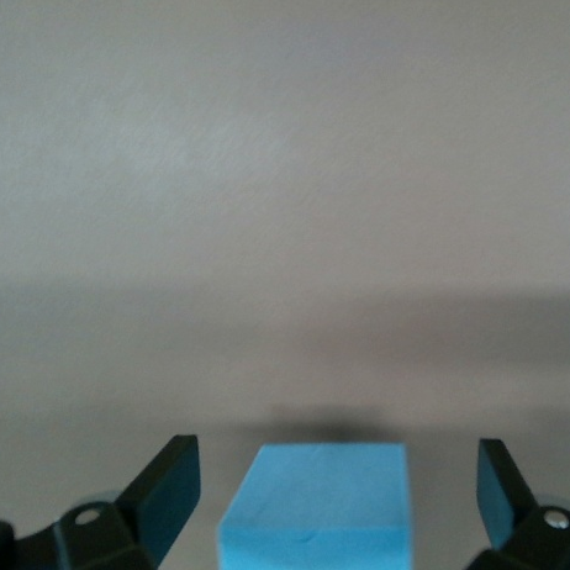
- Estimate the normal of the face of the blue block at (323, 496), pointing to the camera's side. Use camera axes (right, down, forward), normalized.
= (-0.02, -0.99, -0.14)
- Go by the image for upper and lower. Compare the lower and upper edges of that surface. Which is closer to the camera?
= the lower edge
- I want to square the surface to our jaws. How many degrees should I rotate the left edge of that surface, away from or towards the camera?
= turn it away from the camera by 1°
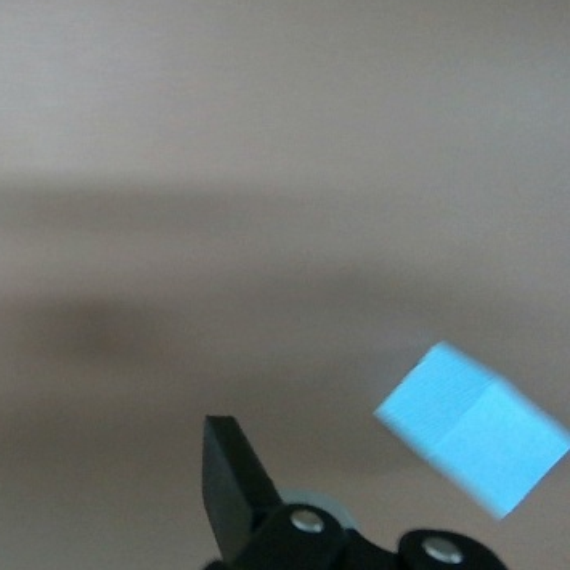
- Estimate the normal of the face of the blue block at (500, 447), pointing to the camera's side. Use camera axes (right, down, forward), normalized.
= (0.19, 0.19, -0.96)
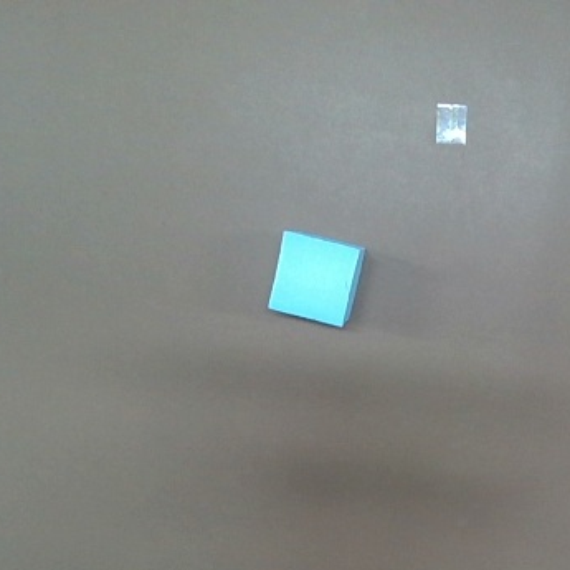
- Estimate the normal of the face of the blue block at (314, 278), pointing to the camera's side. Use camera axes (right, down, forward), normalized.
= (-0.20, 0.04, -0.98)
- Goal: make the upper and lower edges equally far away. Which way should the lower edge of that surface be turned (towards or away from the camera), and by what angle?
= turn it towards the camera by 2°
